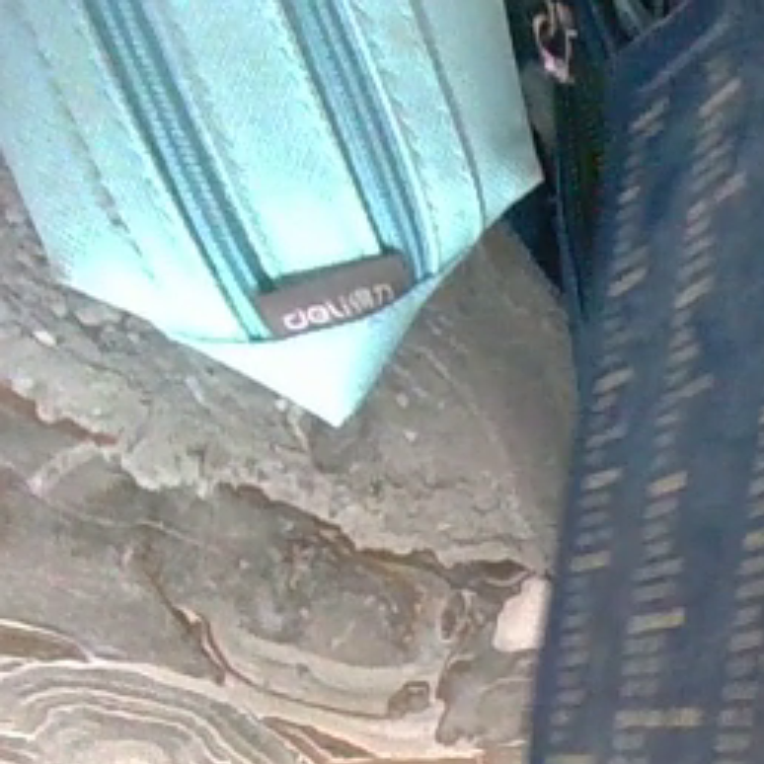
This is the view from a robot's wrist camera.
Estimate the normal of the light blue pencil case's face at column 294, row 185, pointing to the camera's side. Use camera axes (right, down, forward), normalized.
(0.22, 0.15, -0.96)
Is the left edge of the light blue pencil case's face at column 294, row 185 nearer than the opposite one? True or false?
true
